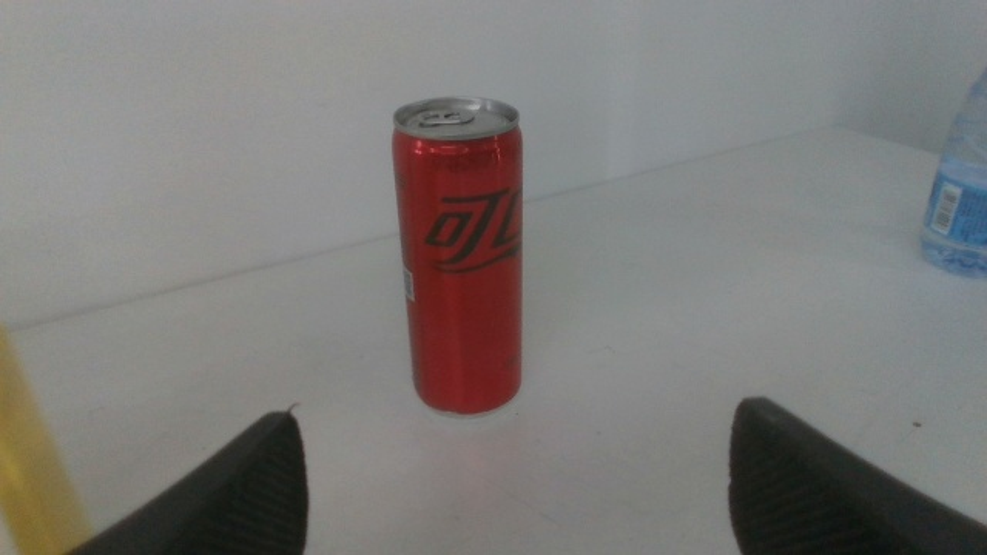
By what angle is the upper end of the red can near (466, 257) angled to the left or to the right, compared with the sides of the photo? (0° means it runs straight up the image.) 2° left
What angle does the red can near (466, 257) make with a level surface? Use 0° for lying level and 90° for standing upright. 85°
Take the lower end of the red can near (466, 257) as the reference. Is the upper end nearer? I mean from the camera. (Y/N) Y
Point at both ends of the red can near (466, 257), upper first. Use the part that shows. (461, 98) and (471, 414)
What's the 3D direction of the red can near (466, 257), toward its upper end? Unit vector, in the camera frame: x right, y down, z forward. x=0.00, y=-0.83, z=-0.55
